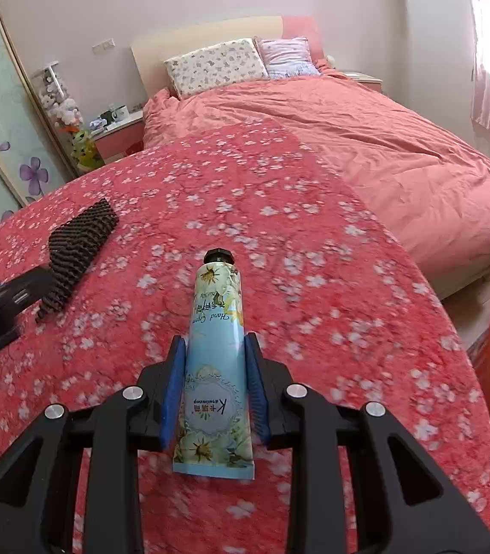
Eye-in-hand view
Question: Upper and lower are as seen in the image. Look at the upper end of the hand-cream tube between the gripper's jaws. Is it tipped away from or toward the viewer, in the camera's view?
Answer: away from the viewer

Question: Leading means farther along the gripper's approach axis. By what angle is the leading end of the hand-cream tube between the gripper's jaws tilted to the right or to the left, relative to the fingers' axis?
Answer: 3 degrees to the right

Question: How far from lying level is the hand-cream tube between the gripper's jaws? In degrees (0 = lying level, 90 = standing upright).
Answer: 1 degree

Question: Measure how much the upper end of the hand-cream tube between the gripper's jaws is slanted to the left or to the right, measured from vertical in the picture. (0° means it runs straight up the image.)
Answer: 2 degrees to the right

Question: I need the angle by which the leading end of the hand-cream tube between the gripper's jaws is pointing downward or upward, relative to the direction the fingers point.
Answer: 36 degrees upward

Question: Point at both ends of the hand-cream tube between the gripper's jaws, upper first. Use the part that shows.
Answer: x=220, y=248 and x=211, y=479

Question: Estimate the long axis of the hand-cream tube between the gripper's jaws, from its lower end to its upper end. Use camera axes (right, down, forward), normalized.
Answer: [-0.03, -0.78, 0.63]

